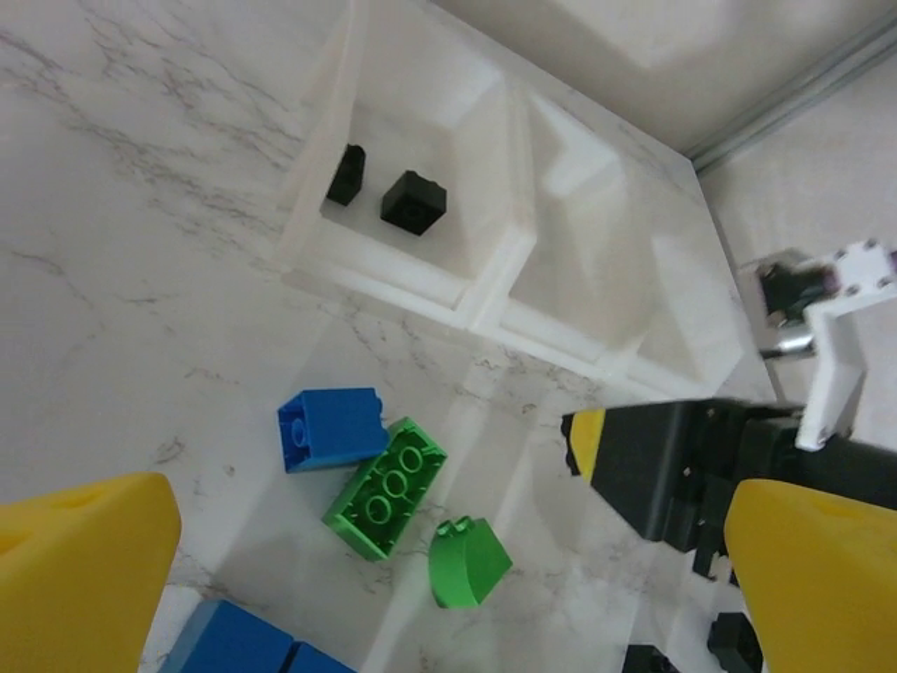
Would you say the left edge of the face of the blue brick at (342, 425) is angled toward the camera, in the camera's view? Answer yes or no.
yes
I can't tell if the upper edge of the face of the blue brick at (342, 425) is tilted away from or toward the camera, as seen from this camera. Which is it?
away from the camera
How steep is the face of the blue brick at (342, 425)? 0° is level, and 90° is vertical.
0 deg
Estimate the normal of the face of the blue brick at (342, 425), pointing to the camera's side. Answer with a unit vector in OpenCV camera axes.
x=0.59, y=-0.37, z=-0.72
